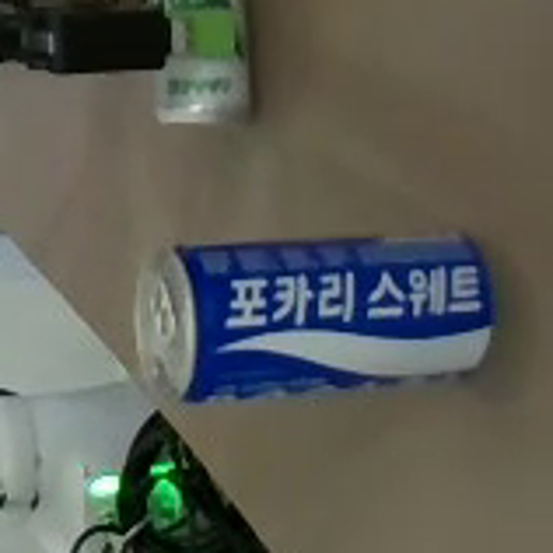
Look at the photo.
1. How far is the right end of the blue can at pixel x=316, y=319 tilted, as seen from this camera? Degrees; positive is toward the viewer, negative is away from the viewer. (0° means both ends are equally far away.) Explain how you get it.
Ends: right x=490, y=302; left x=140, y=335
Axis, left to right (right, down, forward): [0.89, -0.07, 0.44]
Result: -29
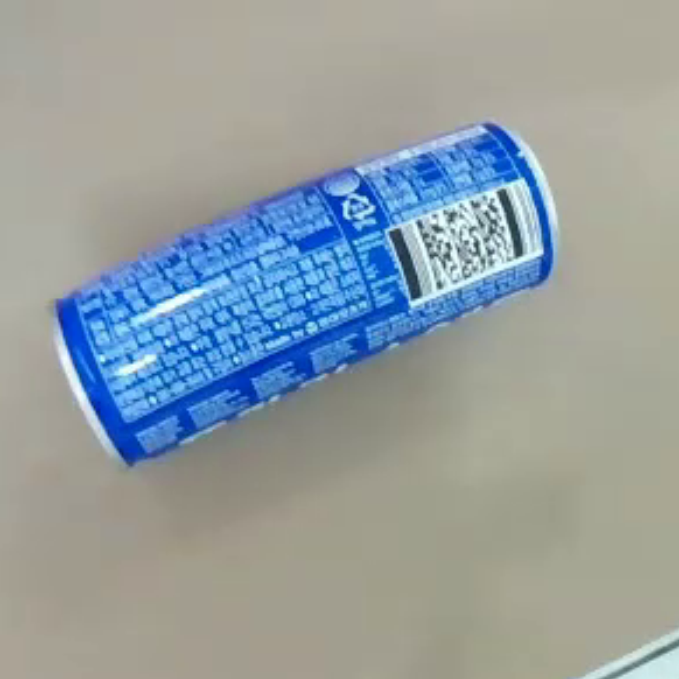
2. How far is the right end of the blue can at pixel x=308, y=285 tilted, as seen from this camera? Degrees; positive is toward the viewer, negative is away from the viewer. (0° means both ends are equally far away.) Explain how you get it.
Ends: right x=547, y=188; left x=78, y=401
Axis, left to right (right, down, forward): [0.90, -0.41, 0.14]
Result: -9
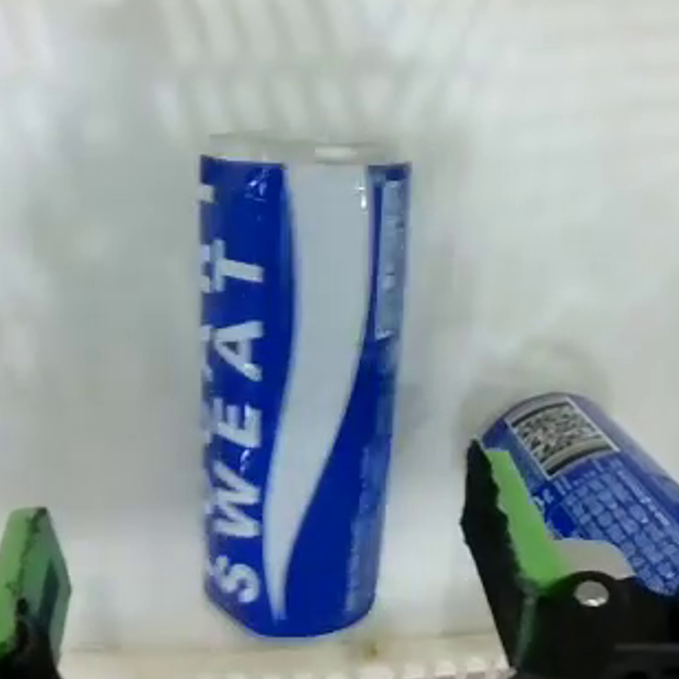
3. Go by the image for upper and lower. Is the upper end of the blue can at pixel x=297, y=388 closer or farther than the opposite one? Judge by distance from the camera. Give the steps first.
Ends: upper x=306, y=138; lower x=284, y=638
Axis, lower to upper (right, down, forward): [0.05, -0.94, -0.35]
Result: closer
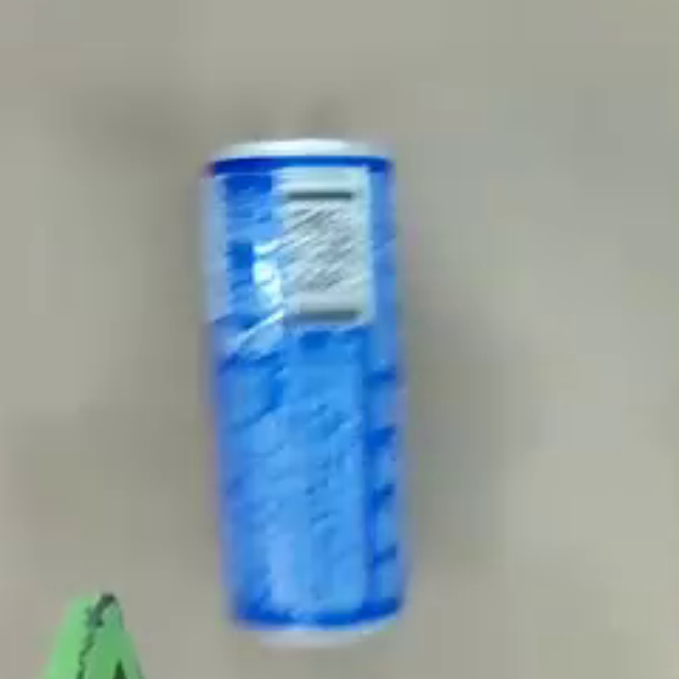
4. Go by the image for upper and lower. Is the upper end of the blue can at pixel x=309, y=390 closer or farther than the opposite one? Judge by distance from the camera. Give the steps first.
Ends: upper x=292, y=140; lower x=328, y=640
Axis, lower to upper (right, down, forward): [-0.07, -0.99, -0.13]
Result: closer
